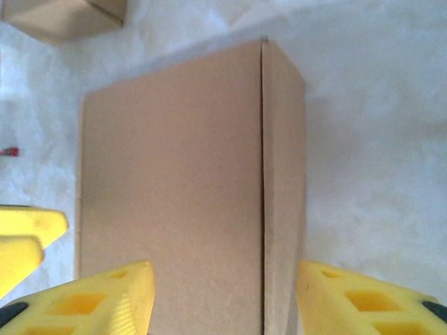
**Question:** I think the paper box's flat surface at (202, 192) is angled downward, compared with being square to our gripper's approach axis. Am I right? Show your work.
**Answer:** Normal (right, down, forward): [-0.55, -0.06, -0.84]
Fingers: [0.00, -0.43, 0.91]
Result: no

